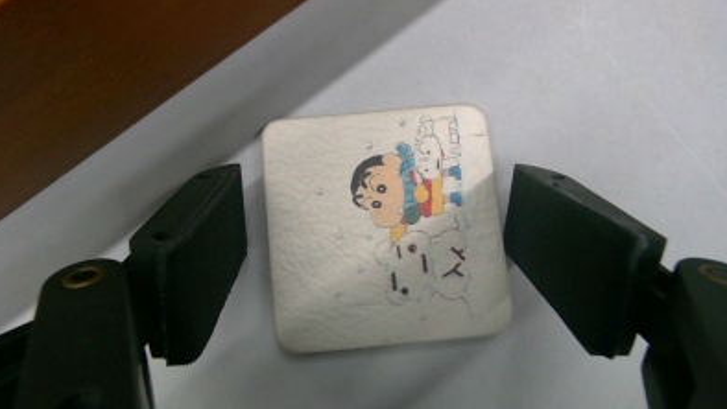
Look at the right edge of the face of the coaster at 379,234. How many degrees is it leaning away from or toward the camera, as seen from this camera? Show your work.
Normal (right, down, forward): [0.05, -0.08, -1.00]
Result: away by 5 degrees
